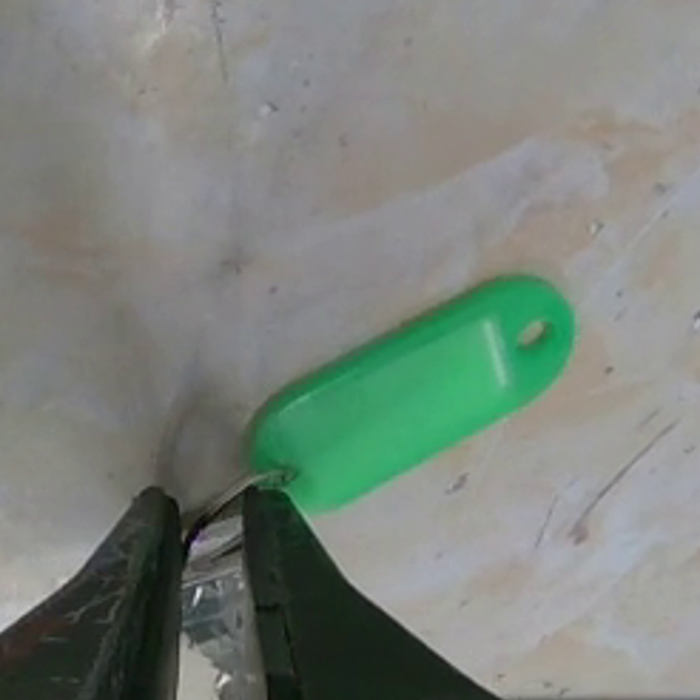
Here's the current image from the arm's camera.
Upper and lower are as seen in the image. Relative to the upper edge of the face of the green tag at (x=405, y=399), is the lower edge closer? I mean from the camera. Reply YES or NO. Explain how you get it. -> Normal (right, down, forward): (0.38, 0.52, -0.76)
Result: NO
